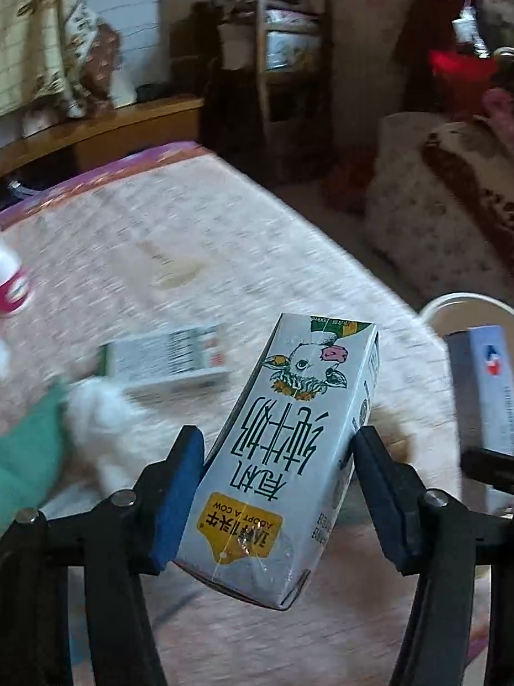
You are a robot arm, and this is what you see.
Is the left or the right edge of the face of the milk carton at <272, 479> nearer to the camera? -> Right
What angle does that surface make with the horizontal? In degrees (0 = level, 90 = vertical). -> 10 degrees
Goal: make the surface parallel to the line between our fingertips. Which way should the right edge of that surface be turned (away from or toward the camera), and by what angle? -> Turn it away from the camera by 9 degrees
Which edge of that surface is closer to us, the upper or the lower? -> Lower
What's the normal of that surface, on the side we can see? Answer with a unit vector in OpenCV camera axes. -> (-0.18, -0.62, -0.77)
